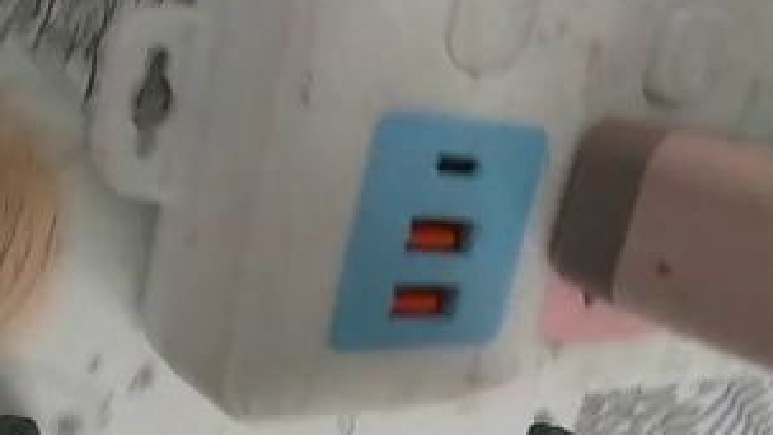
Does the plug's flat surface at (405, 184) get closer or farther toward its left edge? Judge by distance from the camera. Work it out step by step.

Normal (right, down, forward): [0.57, 0.30, -0.76]
Result: Closer.

